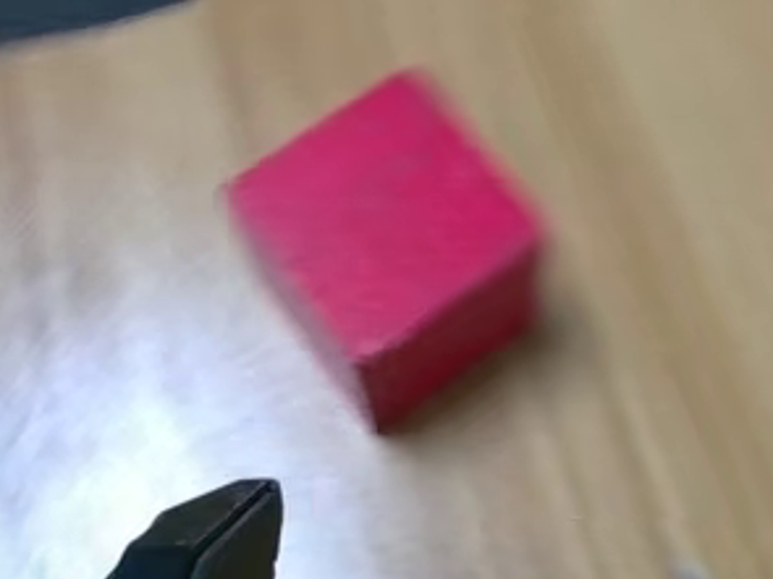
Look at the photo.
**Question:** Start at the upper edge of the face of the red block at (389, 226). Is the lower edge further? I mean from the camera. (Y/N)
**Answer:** N

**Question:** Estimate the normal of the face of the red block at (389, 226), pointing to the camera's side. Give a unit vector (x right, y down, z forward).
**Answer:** [-0.07, -0.40, -0.92]

